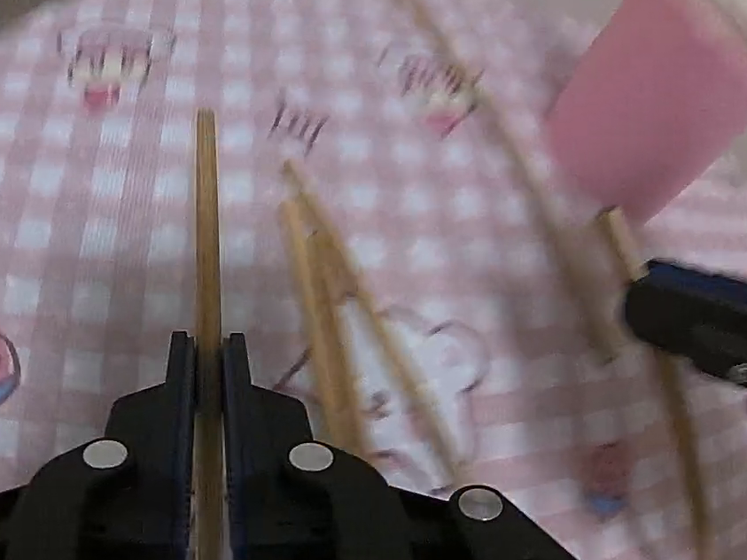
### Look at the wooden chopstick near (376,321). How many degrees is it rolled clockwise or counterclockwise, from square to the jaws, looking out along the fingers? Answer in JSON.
{"direction": "CCW", "degrees": 31}

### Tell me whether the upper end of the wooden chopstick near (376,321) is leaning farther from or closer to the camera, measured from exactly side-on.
Farther.

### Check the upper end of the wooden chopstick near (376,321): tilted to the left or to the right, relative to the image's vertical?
Left.

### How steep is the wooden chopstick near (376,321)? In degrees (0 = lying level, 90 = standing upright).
1 degree.

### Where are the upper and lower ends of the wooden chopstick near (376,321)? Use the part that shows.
(285,162) and (460,481)

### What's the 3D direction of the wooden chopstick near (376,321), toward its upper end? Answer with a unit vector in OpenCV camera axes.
[-0.49, -0.84, 0.21]

